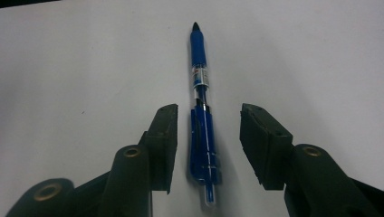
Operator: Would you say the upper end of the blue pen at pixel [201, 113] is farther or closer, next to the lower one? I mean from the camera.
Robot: Farther.
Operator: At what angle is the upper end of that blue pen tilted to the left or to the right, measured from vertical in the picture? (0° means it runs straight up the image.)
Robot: 3 deg to the left.
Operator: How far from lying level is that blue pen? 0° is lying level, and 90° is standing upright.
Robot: 3 deg.
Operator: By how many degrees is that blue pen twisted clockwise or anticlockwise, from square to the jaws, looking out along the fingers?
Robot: 2 deg anticlockwise.
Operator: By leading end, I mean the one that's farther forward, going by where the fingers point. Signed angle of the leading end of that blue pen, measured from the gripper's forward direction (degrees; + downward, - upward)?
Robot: -46
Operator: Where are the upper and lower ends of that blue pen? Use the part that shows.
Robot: [196, 22] and [206, 205]
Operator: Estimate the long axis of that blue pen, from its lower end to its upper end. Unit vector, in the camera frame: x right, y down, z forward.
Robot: [-0.03, -0.90, 0.44]
